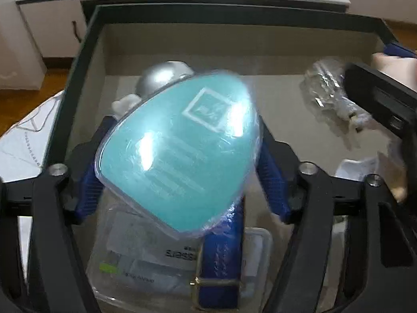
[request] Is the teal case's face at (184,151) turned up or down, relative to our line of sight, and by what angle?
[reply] 24 deg up.
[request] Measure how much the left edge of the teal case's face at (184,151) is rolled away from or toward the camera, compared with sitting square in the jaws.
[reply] 0 deg.
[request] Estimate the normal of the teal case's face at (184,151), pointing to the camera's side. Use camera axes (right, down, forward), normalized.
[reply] x=0.10, y=-0.38, z=-0.92
